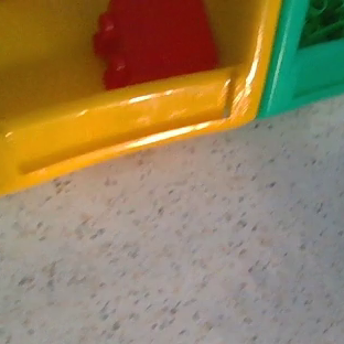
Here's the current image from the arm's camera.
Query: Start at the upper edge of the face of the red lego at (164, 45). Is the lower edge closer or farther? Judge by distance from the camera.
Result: closer
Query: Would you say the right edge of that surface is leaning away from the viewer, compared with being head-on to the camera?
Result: yes
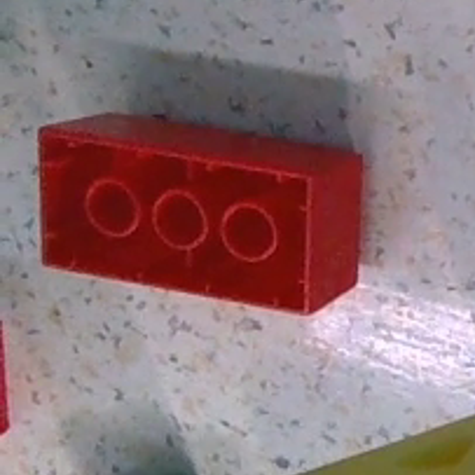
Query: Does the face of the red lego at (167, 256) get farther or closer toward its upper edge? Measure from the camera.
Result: closer
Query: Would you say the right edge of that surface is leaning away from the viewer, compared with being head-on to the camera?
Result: no
